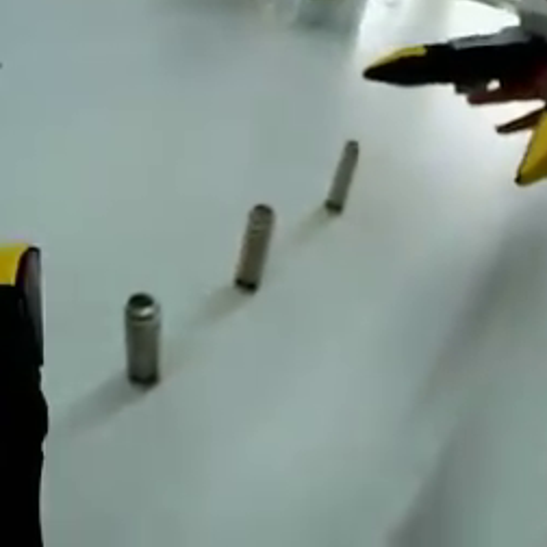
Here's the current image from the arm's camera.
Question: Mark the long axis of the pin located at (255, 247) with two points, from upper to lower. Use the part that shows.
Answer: (264, 205) and (245, 290)

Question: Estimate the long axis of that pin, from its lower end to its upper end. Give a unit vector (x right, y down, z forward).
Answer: [0.18, -0.69, -0.70]

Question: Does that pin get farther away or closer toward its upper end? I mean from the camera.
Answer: Closer.

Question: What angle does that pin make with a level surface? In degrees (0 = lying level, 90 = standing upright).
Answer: 88 degrees.

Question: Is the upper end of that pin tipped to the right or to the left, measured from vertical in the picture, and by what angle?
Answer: To the right by 13 degrees.

